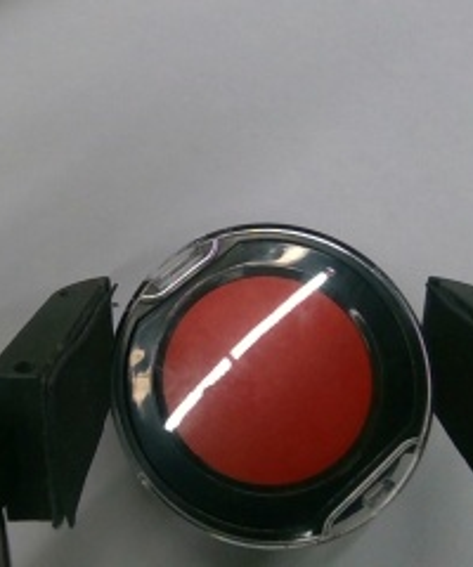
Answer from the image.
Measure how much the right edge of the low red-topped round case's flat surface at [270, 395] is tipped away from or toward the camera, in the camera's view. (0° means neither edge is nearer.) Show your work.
Normal (right, down, forward): x=0.05, y=-0.33, z=-0.94
Result: 7° away.
